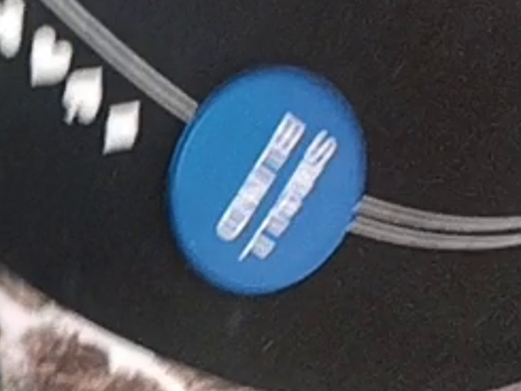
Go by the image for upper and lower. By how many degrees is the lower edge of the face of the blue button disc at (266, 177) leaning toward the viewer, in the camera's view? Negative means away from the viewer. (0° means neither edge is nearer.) -13
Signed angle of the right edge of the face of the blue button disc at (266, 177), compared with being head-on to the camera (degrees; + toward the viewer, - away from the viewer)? -27
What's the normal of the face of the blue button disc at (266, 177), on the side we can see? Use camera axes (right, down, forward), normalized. x=0.44, y=0.23, z=-0.87
